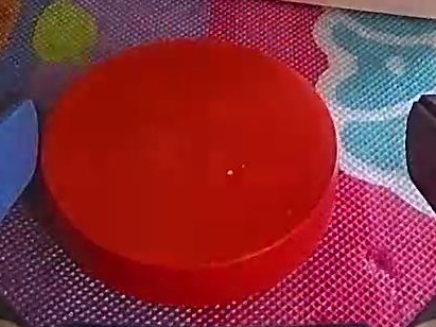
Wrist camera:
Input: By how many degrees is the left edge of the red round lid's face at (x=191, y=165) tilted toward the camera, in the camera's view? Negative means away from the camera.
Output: -2
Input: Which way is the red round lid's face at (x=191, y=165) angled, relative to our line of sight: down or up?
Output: Up.
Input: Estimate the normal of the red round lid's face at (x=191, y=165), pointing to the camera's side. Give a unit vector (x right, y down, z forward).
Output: x=-0.01, y=-0.58, z=-0.82
